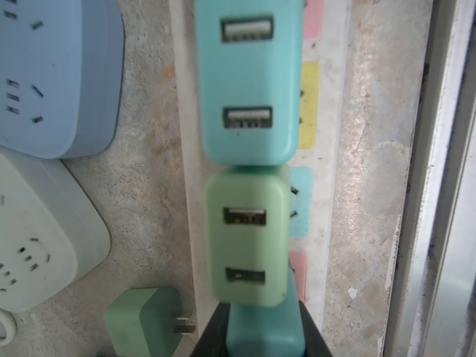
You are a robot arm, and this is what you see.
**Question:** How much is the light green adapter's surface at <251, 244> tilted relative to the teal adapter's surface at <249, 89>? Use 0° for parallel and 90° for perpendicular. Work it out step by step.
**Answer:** Normal (right, down, forward): [-0.19, 0.20, -0.96]
Other normal: [-0.20, 0.17, -0.96]
Result: 2°

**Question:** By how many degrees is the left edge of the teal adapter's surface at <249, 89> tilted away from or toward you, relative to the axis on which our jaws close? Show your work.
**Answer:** Normal (right, down, forward): [-0.20, 0.17, -0.96]
Line between the fingertips: [1.00, -0.01, -0.09]
Result: 7° away from me

